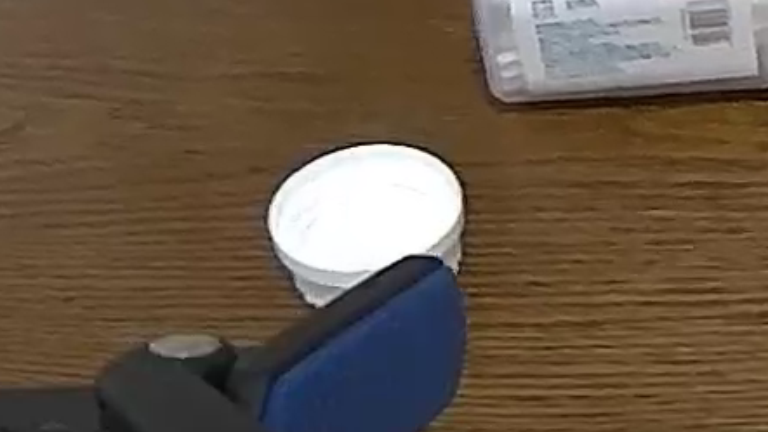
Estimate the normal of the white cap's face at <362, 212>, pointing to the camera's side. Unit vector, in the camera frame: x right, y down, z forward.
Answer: (-0.17, -0.76, -0.63)
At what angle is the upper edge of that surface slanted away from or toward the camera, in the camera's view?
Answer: Away by 51°.
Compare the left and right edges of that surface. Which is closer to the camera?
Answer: Right.
